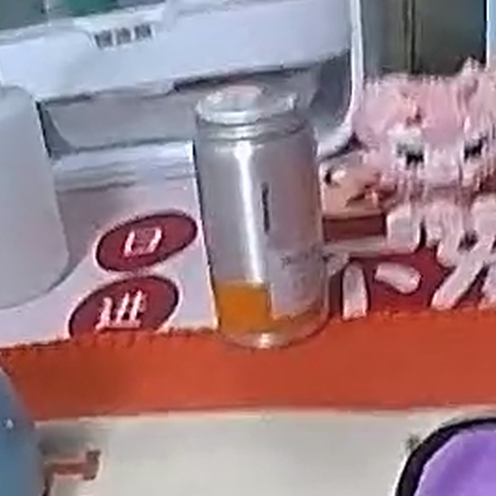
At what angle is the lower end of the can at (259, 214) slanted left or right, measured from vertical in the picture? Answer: 7 degrees right
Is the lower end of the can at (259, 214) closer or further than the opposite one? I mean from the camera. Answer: further
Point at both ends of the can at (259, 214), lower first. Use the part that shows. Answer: (276, 346) and (245, 83)
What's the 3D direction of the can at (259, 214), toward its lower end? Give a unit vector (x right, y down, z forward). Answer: (0.14, 0.92, 0.36)
